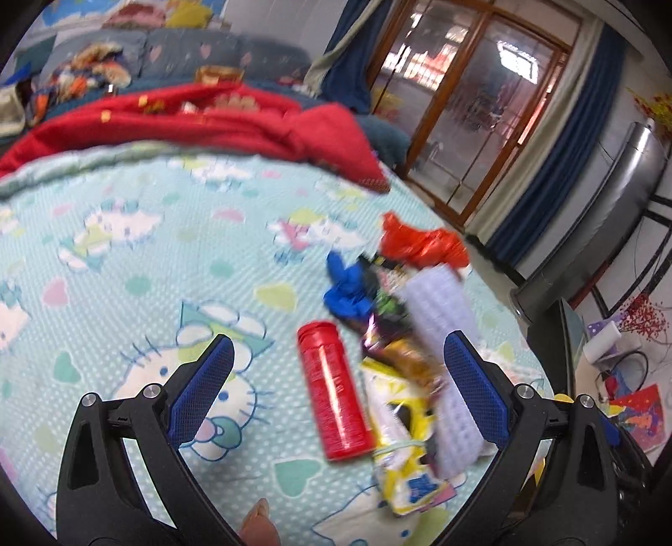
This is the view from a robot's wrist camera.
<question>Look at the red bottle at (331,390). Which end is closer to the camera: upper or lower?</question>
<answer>Lower</answer>
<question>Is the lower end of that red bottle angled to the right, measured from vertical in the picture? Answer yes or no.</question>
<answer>Yes</answer>
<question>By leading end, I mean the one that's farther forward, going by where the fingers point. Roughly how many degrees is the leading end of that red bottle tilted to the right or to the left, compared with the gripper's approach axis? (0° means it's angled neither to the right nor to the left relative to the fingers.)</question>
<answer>Left by 16 deg</answer>
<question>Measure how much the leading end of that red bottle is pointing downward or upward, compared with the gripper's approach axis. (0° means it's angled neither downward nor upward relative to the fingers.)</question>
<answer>Up by 32 deg</answer>
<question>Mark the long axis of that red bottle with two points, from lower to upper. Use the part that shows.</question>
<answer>(350,458) and (314,321)</answer>
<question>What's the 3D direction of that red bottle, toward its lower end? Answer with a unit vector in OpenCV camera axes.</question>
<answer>(0.24, 0.73, -0.63)</answer>
